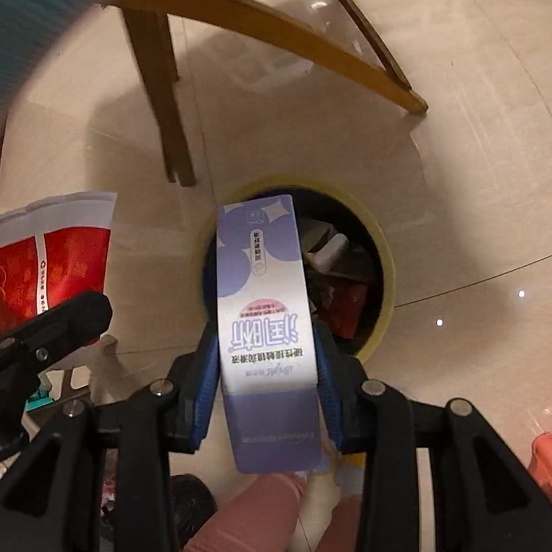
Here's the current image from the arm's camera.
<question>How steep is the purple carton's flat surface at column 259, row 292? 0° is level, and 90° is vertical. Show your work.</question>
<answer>Normal (right, down, forward): (-0.12, -0.36, -0.93)
Up: (-0.35, 0.06, -0.93)
Result: 28 degrees</answer>
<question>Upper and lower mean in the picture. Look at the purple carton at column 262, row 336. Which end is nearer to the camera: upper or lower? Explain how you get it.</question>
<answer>Ends: lower column 275, row 472; upper column 251, row 197
Axis, upper to lower (right, down, forward): (0.10, 0.94, -0.32)
Result: The lower end</answer>
